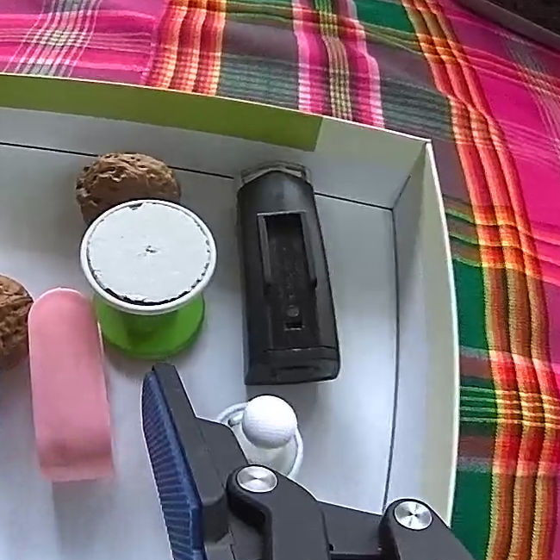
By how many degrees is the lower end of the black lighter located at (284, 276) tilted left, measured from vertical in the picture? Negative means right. -7
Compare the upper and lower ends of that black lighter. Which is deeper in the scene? The upper end.
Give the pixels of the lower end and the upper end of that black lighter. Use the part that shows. (295, 385) and (267, 167)
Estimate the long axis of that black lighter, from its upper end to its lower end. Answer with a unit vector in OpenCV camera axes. x=0.11, y=0.89, z=-0.44
